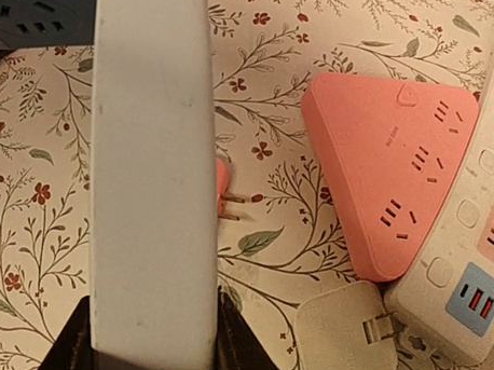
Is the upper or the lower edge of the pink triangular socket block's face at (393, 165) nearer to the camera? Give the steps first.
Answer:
Normal (right, down, forward): (0.09, -0.25, -0.96)
Result: Lower.
